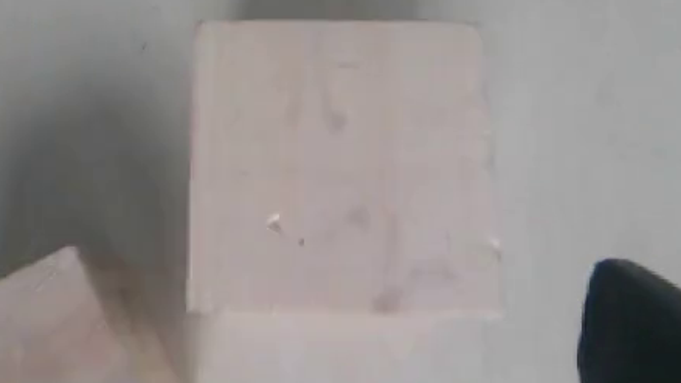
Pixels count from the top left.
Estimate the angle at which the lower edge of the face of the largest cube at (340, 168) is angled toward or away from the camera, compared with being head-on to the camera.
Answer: 9° toward the camera.
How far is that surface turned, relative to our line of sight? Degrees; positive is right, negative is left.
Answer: -1
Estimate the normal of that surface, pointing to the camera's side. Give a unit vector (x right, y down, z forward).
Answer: [-0.01, -0.13, -0.99]
